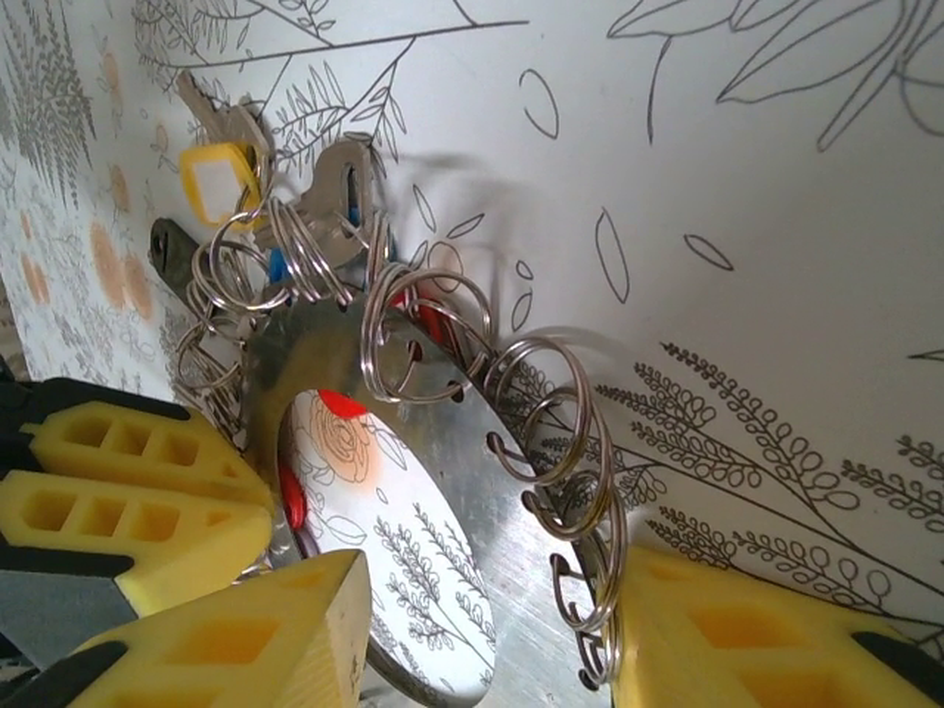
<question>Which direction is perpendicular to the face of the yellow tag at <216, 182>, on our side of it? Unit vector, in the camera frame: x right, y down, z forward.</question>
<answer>(-0.67, 0.41, -0.62)</answer>
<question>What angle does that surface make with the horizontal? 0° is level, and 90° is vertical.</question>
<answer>10 degrees</answer>
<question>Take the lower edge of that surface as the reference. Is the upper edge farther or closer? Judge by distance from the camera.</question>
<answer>Closer</answer>
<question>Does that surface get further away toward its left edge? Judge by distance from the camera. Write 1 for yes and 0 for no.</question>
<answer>1</answer>
